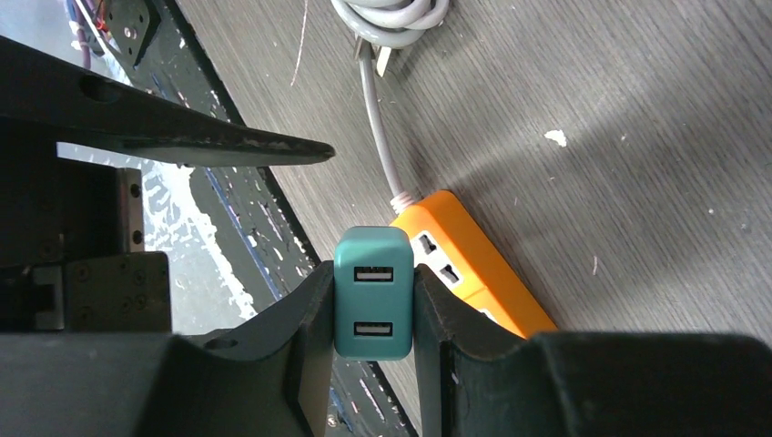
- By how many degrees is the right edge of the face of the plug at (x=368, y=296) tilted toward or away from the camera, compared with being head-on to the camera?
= 2 degrees toward.
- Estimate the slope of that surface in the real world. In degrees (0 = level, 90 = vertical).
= 37 degrees.
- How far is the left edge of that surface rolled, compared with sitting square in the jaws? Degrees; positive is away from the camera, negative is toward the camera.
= 0
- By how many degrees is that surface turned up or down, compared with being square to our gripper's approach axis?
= 45 degrees up.
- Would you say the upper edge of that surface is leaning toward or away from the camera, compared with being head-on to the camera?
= Toward.
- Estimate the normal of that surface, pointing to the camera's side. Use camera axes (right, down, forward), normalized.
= [0.01, 0.08, -1.00]
